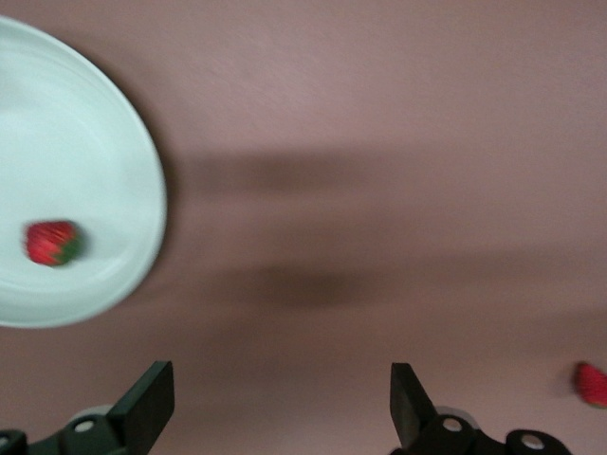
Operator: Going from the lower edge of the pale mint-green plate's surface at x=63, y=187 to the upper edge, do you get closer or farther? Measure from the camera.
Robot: Closer
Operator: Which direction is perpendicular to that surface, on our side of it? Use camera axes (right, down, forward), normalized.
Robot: (0.04, 0.27, -0.96)
